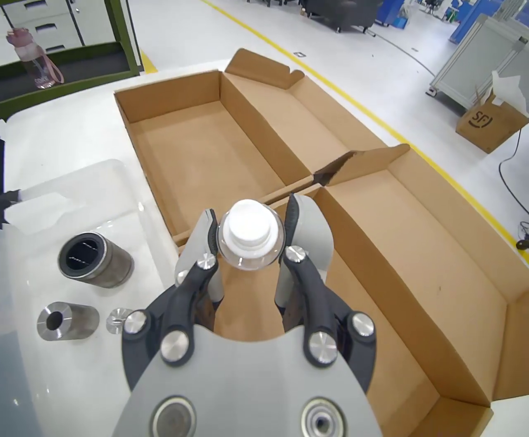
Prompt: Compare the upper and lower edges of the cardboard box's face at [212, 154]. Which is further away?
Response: Upper.

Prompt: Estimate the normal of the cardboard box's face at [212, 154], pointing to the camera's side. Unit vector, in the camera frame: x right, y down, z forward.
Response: (0.12, -0.44, -0.89)

